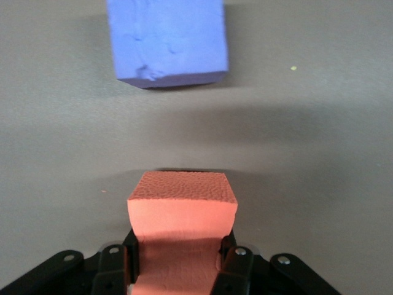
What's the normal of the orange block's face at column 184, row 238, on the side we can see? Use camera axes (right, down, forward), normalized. x=0.04, y=0.18, z=-0.98
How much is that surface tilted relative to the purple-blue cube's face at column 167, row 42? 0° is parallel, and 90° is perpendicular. 1 degree.
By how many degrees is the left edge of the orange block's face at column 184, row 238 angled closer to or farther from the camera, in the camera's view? 0 degrees.
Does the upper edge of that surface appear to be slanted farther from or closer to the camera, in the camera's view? Closer.
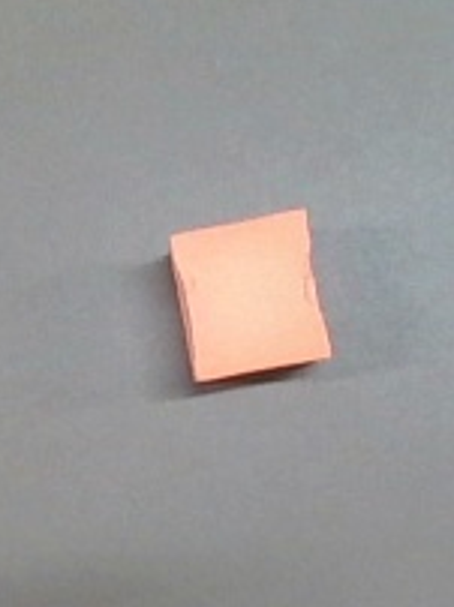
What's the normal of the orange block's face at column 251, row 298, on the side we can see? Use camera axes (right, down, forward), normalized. x=0.03, y=0.05, z=-1.00
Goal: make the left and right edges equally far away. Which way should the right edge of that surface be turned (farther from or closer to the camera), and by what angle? Turn it closer to the camera by 3 degrees.
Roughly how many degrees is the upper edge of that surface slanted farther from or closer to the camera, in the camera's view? Closer by 2 degrees.
